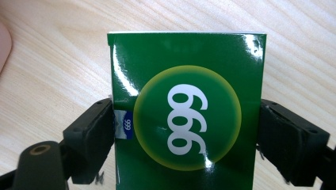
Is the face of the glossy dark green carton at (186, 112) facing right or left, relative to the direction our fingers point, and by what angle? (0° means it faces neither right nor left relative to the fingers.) Left by 1°.
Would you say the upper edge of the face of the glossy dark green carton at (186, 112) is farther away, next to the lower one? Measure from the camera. Nope.
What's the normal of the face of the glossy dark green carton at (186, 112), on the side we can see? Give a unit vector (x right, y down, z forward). (-0.01, 0.19, -0.98)
